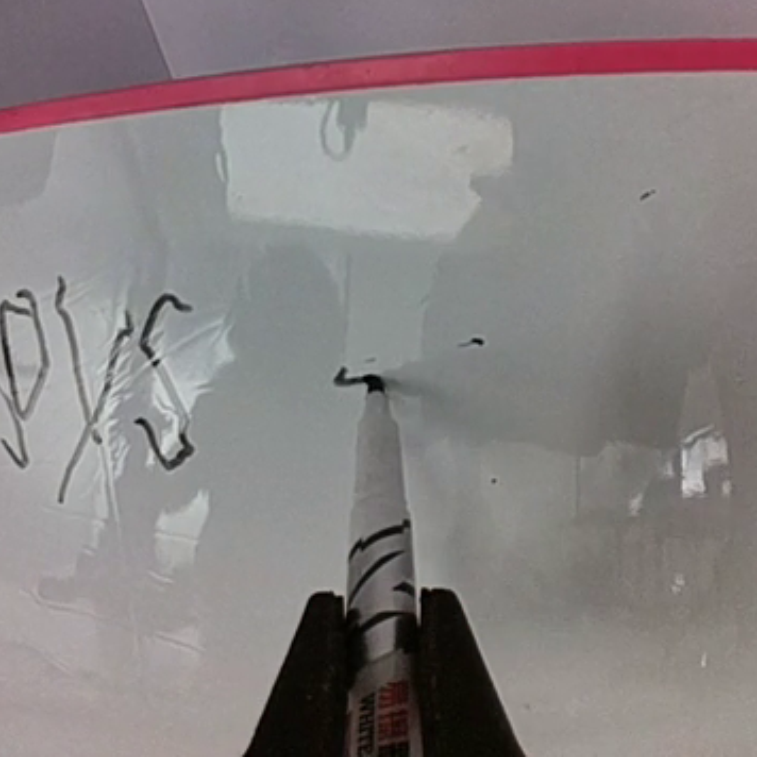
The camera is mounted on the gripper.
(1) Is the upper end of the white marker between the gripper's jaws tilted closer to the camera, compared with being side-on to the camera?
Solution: no
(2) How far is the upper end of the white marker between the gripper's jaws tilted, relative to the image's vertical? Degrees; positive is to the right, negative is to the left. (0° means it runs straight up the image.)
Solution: -1
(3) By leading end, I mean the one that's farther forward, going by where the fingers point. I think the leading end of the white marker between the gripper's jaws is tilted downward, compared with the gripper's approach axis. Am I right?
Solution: yes
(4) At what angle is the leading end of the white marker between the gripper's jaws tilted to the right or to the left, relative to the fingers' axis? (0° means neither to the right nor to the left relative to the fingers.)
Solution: 1 degree to the left
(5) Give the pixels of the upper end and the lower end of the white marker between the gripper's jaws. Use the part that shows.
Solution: x=378, y=370 and x=386, y=756
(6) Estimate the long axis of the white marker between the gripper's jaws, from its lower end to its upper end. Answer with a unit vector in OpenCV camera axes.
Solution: [-0.01, -0.40, 0.91]
